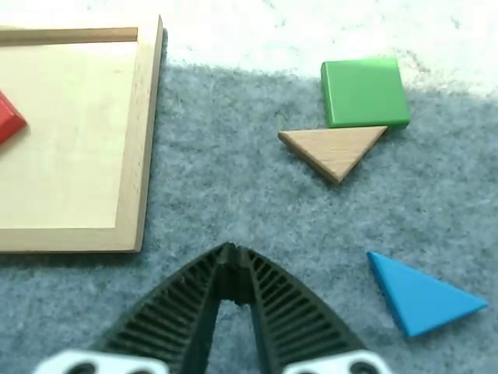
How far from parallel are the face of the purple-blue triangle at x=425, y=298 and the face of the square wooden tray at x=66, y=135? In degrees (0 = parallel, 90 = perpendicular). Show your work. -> Normal (right, down, forward): x=-0.05, y=-0.31, z=-0.95
Other normal: x=-0.05, y=-0.29, z=-0.96
Result: 1 deg
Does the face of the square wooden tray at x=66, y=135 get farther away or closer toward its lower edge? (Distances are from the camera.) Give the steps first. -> Normal (right, down, forward): x=-0.05, y=-0.29, z=-0.96
Result: closer
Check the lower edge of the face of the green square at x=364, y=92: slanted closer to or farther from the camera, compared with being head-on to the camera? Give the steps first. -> Normal (right, down, forward): x=-0.06, y=-0.29, z=-0.95
Result: closer
